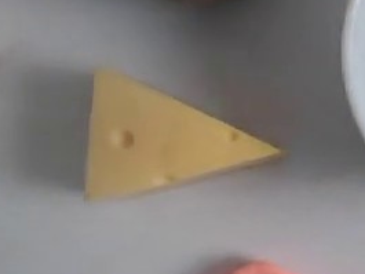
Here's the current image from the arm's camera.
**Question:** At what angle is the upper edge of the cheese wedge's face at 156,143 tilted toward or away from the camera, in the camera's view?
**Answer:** away from the camera by 1°

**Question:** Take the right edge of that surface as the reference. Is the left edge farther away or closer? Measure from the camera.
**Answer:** farther away

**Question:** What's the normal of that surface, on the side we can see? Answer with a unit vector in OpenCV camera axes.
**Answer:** (-0.21, -0.03, -0.98)

